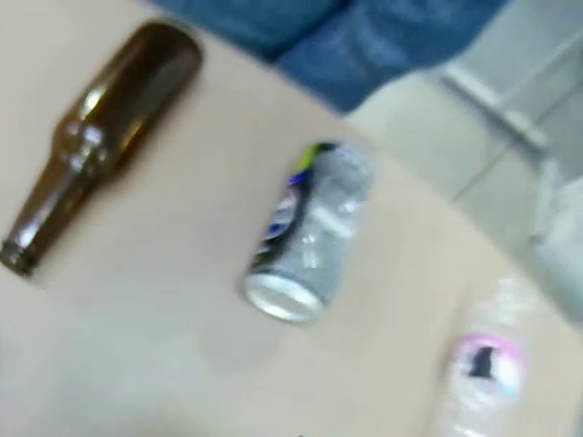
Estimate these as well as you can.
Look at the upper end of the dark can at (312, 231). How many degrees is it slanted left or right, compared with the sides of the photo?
Right by 20°.
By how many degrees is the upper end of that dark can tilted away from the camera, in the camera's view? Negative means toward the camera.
25
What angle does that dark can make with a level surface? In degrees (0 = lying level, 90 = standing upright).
1°.
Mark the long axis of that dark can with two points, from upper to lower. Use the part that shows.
(342, 142) and (279, 319)
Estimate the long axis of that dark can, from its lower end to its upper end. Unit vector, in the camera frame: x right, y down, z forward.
[0.33, -0.84, 0.42]
